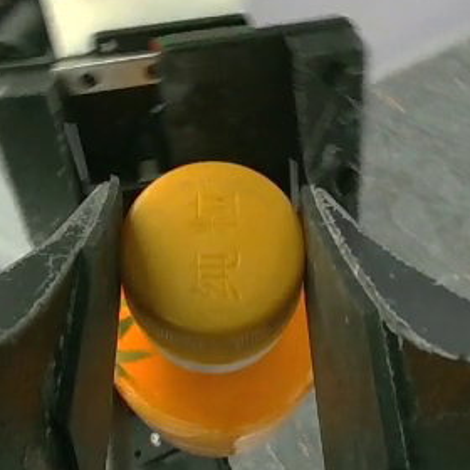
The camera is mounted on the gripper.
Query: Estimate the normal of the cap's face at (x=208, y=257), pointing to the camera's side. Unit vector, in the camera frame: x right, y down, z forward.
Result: [0.01, -0.27, -0.96]
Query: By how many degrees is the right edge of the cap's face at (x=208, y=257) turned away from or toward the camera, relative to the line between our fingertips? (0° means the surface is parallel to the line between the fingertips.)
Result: 0°
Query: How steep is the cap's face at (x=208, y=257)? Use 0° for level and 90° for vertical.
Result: 30°
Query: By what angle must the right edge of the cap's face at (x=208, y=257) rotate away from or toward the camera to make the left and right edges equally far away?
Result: turn it away from the camera by 2°
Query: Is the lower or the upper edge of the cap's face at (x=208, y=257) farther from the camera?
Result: the upper edge
